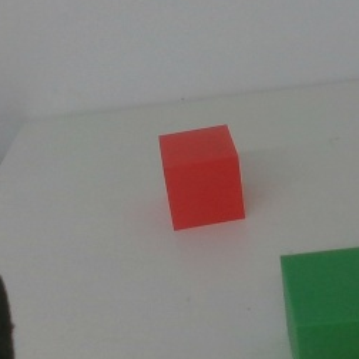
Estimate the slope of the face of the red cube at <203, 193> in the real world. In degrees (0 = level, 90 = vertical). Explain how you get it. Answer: Normal (right, down, forward): x=0.07, y=0.50, z=-0.86
Up: x=-0.16, y=-0.86, z=-0.48
Result: 88°
